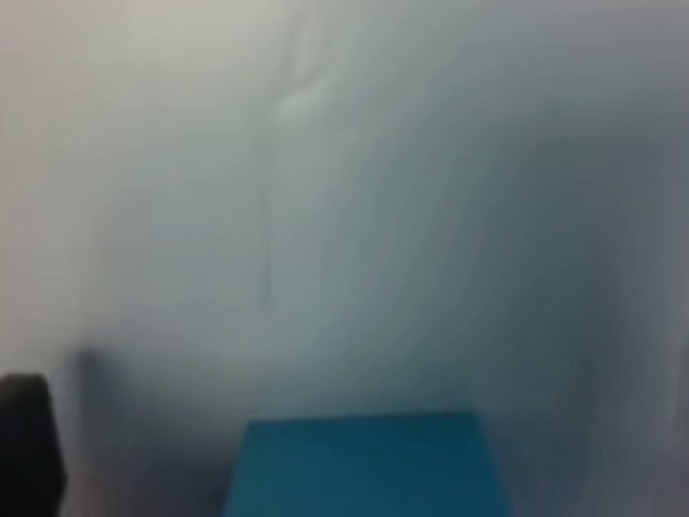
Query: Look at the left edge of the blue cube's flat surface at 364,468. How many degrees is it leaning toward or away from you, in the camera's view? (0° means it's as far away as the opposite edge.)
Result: 2 degrees away from me
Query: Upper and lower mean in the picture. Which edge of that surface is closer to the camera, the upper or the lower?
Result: The lower edge
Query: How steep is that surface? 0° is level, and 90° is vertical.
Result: 90 degrees
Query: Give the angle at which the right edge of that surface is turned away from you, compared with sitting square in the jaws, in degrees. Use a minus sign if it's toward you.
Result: -2
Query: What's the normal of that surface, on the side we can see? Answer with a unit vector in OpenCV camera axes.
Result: x=-0.02, y=-0.95, z=-0.30
